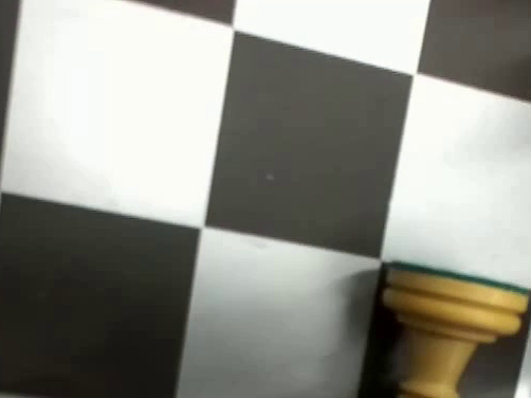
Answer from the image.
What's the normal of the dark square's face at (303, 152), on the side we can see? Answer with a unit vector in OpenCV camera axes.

x=0.23, y=-0.06, z=-0.97

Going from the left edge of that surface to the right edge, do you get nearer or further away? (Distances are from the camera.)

further away

